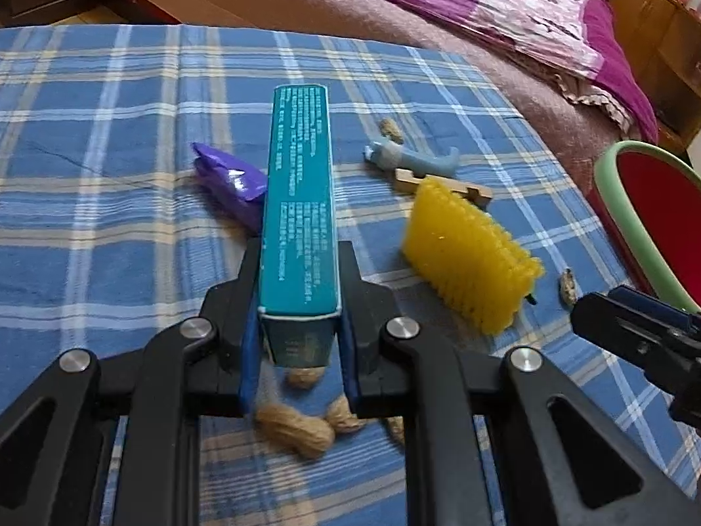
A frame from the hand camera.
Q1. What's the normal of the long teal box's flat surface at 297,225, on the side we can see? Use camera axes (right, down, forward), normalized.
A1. (0.04, -0.48, -0.87)

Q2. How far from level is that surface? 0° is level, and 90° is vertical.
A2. 15 degrees

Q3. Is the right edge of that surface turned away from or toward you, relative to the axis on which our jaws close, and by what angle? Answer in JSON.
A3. {"direction": "toward", "degrees": 3}

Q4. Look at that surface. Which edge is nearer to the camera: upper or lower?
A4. lower

